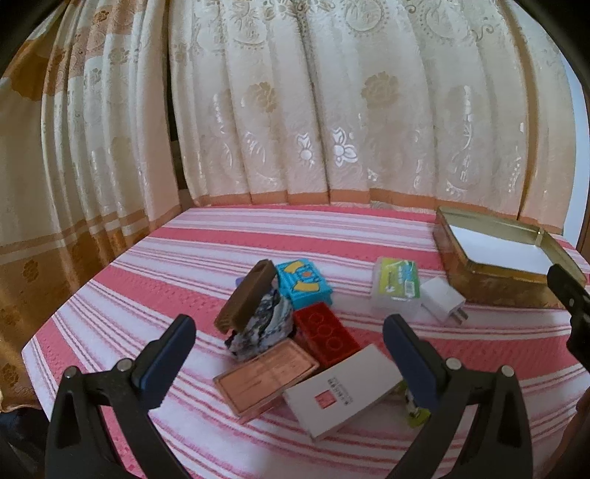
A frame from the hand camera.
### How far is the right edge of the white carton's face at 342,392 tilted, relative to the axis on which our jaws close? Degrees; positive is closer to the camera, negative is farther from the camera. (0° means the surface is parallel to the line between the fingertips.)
5

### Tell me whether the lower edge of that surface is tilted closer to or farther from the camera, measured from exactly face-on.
closer to the camera

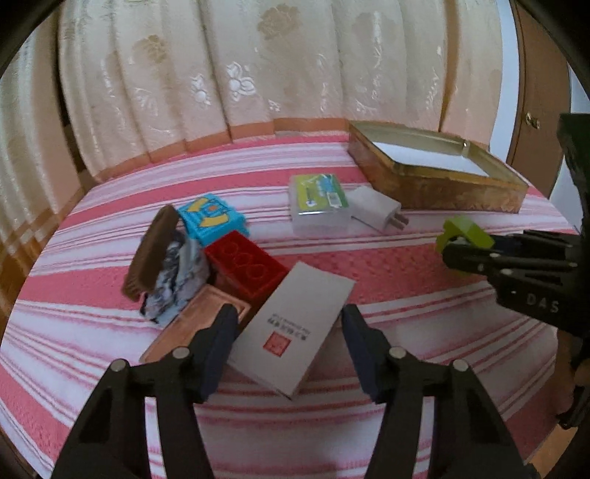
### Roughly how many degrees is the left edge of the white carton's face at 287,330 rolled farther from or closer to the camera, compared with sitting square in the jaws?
farther from the camera by 5°

